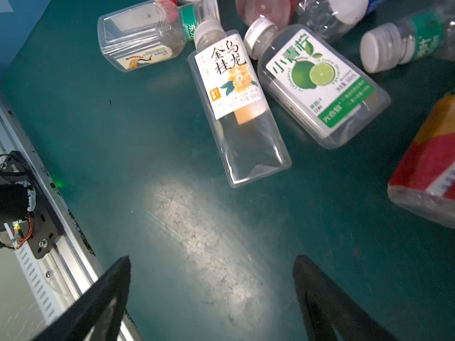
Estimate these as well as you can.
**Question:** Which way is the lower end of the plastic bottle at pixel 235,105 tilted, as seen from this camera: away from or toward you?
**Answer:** Toward

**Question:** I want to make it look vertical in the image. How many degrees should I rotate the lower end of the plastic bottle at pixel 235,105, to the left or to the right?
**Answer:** Turn it 21 deg left

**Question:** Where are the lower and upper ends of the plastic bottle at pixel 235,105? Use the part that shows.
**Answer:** 263,177 and 203,22

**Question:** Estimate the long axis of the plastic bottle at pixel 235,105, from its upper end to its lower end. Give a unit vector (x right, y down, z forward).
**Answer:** x=0.35, y=0.93, z=-0.11

